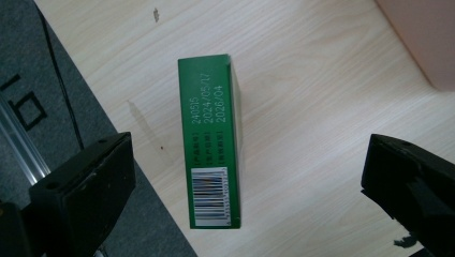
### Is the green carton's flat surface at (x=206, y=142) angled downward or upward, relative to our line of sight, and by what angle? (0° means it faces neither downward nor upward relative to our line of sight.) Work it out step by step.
Normal (right, down, forward): [-0.09, 0.04, -0.99]
Result: down by 6 deg

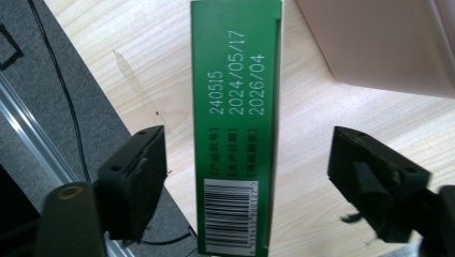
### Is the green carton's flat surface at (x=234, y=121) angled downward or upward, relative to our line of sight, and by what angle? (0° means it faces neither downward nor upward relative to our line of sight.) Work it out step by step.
Normal (right, down, forward): [-0.08, 0.24, -0.97]
Result: down by 12 deg

